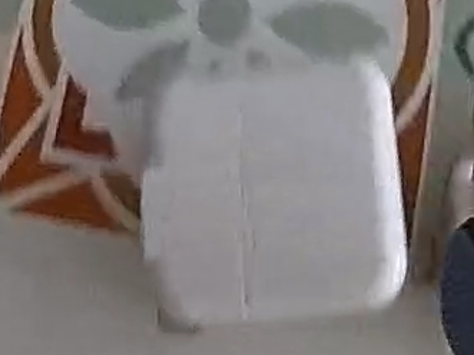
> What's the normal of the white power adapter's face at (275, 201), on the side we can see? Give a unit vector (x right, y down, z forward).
[-0.11, -0.15, -0.98]
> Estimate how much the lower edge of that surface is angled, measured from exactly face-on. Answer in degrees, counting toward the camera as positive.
7
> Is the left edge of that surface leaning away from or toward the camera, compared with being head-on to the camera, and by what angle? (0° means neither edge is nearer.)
Away by 4 degrees.
